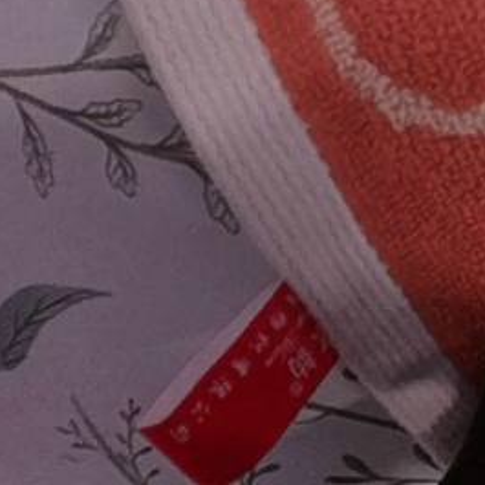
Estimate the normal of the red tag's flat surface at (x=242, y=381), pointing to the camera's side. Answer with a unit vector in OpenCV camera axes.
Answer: x=-0.04, y=0.32, z=-0.95
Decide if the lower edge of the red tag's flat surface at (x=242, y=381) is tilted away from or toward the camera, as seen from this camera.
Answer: away
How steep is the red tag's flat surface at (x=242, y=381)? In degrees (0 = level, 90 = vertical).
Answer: 5°
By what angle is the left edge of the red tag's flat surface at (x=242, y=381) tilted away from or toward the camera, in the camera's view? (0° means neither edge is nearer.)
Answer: 2° away
